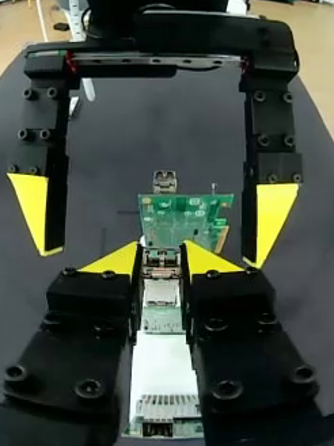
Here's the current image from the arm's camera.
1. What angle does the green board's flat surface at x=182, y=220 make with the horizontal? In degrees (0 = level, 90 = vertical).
87 deg.
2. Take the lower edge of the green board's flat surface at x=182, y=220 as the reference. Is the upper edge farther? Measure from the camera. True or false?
False.
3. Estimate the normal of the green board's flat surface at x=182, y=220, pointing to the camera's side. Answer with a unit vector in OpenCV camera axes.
x=-0.02, y=0.86, z=-0.51
